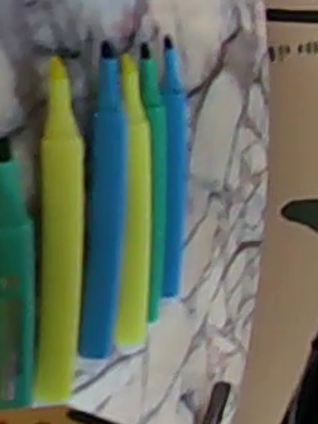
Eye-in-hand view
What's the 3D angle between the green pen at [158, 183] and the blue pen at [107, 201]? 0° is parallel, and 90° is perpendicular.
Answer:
6°
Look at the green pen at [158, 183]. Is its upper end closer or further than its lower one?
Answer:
closer
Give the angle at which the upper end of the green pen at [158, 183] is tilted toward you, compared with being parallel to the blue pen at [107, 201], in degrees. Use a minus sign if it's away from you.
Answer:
5
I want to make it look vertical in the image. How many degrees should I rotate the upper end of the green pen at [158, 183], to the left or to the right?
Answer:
turn it 1° right
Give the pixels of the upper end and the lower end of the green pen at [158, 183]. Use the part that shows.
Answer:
[148, 44] and [154, 322]
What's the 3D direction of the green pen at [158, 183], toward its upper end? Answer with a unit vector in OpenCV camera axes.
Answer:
x=-0.01, y=-0.97, z=-0.23
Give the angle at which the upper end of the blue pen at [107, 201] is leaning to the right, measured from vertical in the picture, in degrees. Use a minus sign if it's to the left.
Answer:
2
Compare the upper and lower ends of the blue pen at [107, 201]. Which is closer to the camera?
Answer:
upper
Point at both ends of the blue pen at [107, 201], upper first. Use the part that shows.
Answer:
[106, 43] and [93, 358]
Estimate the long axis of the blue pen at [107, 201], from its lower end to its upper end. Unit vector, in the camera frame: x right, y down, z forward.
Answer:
x=0.06, y=-0.99, z=-0.15
